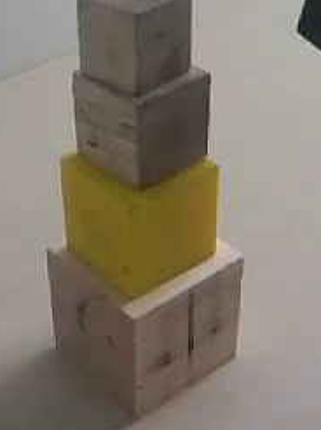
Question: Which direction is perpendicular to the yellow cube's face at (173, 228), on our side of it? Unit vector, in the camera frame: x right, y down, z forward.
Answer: x=0.62, y=0.45, z=-0.64

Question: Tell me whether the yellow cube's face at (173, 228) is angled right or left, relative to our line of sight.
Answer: Right.

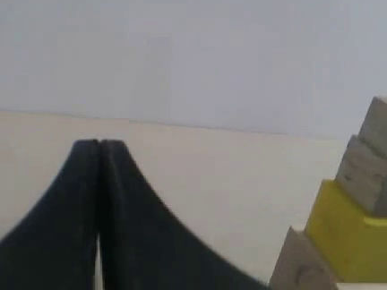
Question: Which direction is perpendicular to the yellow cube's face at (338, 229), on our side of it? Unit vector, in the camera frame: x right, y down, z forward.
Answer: x=-0.92, y=-0.06, z=-0.38

